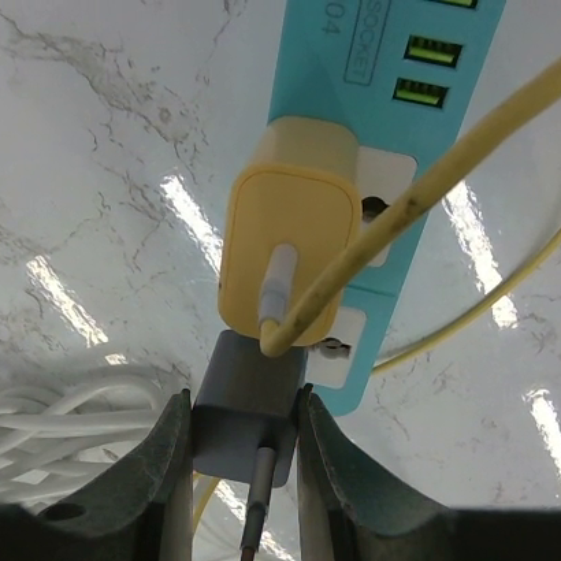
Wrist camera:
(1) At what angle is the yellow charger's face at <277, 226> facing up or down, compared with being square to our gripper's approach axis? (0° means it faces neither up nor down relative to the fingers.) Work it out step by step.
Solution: Normal (right, down, forward): [-0.06, 0.41, -0.91]
Fingers: [-0.04, -0.70, 0.71]
Result: up by 20 degrees
